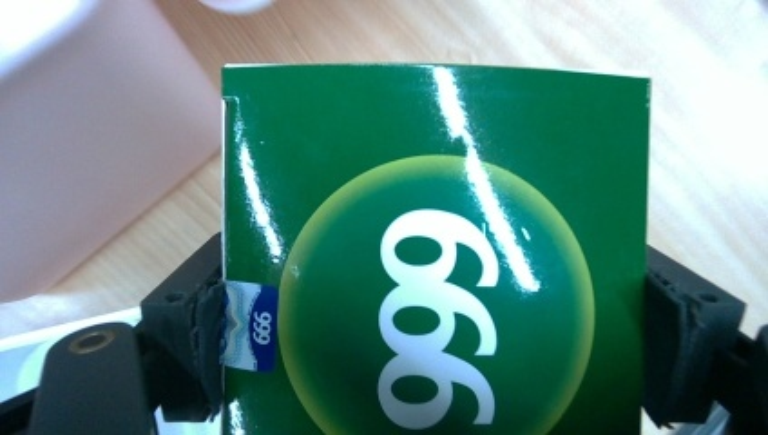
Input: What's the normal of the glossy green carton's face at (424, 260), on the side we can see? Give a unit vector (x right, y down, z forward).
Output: [-0.01, 0.03, -1.00]
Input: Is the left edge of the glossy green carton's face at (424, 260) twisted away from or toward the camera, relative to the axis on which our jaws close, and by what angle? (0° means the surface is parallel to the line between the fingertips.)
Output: 1 degree away
